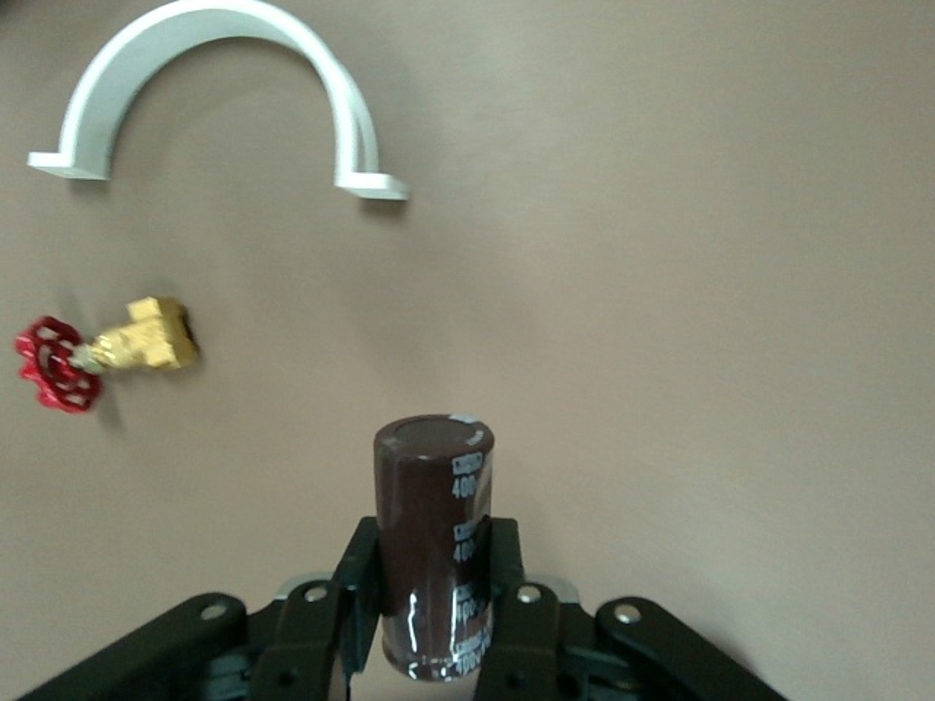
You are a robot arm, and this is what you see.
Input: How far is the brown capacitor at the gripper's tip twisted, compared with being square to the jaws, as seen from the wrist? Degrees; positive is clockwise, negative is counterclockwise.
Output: 2
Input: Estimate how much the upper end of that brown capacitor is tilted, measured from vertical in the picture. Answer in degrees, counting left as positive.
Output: 0
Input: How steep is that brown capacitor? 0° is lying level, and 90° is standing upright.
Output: 9 degrees.
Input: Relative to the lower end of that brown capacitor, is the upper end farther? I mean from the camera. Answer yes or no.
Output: No.
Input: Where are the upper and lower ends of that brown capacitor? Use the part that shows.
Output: 434,415 and 436,681
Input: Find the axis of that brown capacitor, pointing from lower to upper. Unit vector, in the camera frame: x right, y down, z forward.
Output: [0.01, -0.98, -0.18]
